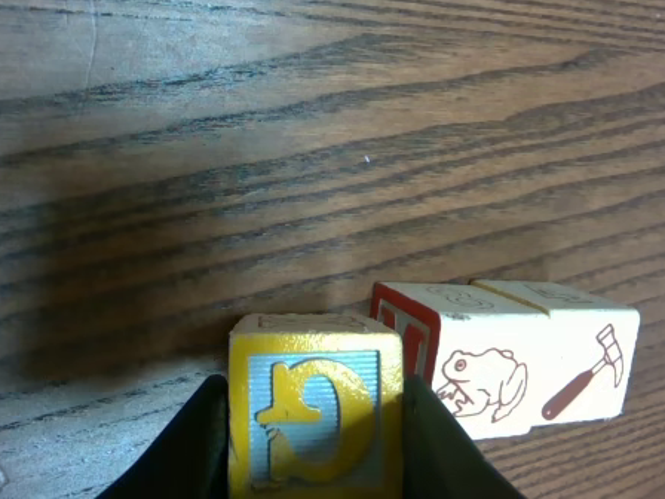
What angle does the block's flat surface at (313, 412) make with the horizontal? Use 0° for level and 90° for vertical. 18 deg
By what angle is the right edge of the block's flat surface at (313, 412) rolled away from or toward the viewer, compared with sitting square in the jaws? away by 6 deg
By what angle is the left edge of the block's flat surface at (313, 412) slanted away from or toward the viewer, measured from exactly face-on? toward by 8 deg
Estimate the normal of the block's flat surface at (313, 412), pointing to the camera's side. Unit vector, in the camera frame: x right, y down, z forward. [0.16, -0.03, -0.99]
